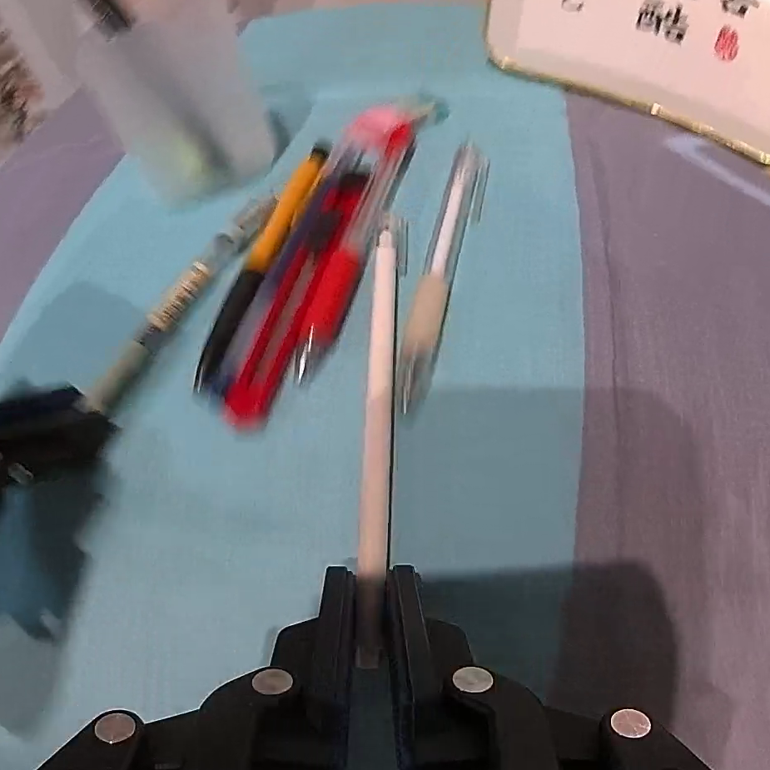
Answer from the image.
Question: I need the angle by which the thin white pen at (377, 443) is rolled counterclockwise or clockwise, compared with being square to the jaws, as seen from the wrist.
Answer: 3 degrees clockwise.

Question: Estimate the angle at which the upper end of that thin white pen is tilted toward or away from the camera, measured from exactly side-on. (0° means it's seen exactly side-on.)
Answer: 29 degrees away from the camera.

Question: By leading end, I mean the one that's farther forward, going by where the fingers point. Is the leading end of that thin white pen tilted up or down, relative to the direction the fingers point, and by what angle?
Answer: 52 degrees up.

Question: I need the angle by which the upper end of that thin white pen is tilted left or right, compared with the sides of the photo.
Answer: 2 degrees right.

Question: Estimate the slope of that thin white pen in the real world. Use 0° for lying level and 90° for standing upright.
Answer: 1 degree.

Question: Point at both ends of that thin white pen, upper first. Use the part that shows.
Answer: (386, 219) and (367, 668)

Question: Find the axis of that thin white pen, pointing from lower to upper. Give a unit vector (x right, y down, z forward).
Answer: x=0.03, y=-0.86, z=0.50

